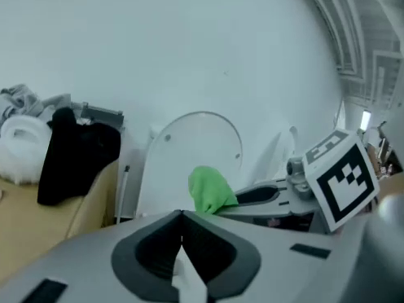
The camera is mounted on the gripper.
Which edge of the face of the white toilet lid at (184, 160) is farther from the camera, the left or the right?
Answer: Right
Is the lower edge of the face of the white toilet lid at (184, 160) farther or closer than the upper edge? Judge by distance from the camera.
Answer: Farther
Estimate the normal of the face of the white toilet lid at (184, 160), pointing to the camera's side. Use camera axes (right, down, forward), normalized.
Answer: (0.46, 0.31, -0.83)
